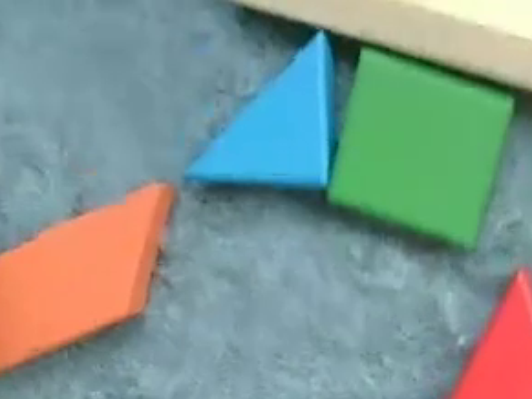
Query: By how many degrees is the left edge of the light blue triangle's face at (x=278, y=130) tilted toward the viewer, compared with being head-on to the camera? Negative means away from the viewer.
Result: -19
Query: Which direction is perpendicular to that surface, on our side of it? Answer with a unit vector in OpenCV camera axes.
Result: (-0.34, -0.02, -0.94)
